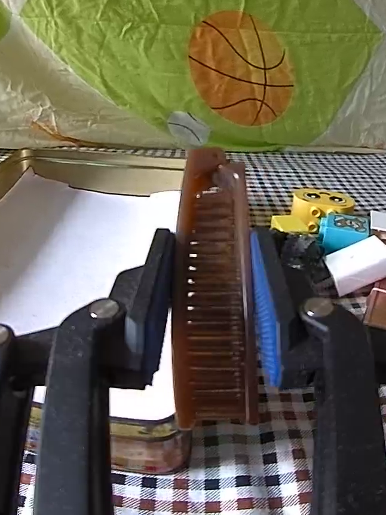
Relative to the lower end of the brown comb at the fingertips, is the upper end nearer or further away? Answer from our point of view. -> further away
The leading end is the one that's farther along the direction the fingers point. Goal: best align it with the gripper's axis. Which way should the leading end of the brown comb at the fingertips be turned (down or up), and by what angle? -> turn it 37° down
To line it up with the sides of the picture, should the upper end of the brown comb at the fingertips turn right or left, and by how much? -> turn it 1° right
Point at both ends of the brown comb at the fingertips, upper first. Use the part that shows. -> (210, 148) and (216, 429)
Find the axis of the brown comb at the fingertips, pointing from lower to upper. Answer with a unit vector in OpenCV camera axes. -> [0.01, -0.94, 0.34]
